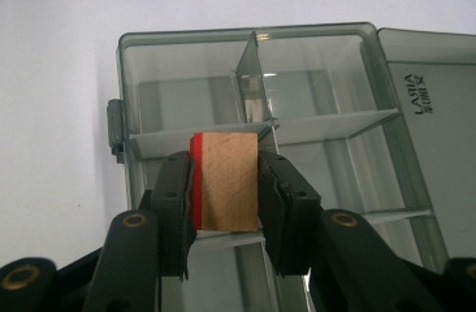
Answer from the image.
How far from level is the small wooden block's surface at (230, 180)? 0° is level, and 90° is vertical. 11°
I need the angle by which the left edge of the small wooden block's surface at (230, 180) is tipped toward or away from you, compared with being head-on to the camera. Toward by 7°
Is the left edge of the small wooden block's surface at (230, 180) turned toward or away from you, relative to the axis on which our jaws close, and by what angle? Toward by 1°
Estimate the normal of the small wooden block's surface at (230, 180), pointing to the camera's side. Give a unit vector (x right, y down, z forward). (0.15, -0.07, -0.99)
